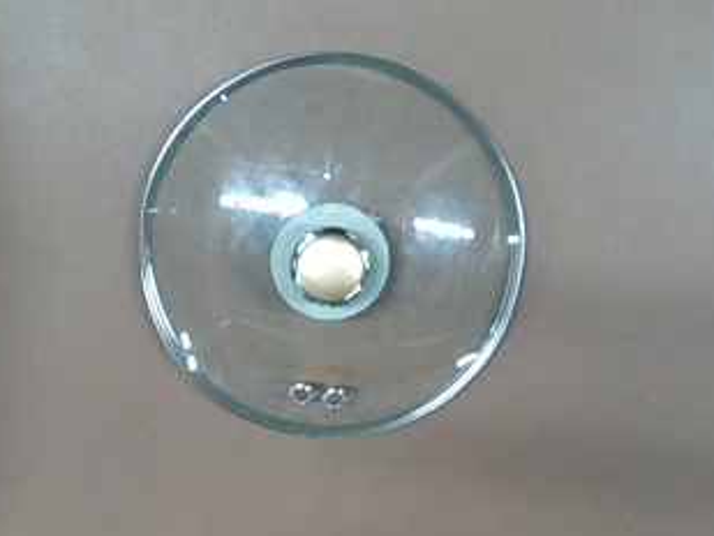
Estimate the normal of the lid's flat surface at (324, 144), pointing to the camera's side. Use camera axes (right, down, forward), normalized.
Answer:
x=0.02, y=0.11, z=-0.99
